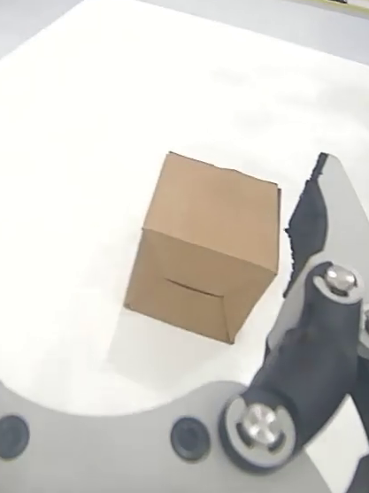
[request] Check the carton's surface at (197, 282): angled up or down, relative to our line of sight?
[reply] down
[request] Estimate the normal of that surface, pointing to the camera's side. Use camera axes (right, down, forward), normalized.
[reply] x=-0.17, y=0.73, z=-0.66
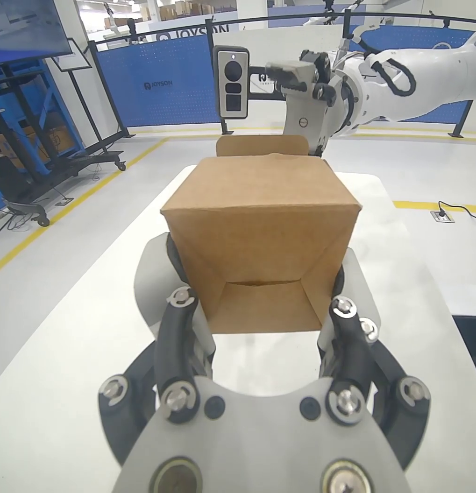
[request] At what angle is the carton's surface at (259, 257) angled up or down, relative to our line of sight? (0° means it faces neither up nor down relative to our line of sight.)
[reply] down by 36 degrees
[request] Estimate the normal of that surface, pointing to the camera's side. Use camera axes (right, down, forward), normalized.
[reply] x=-0.08, y=0.55, z=-0.83
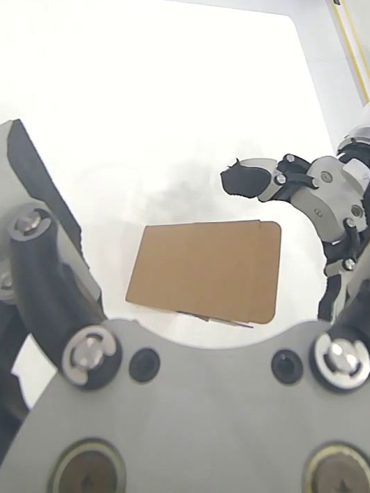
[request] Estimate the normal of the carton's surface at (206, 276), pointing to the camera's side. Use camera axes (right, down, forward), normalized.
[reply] x=-0.74, y=-0.22, z=-0.64
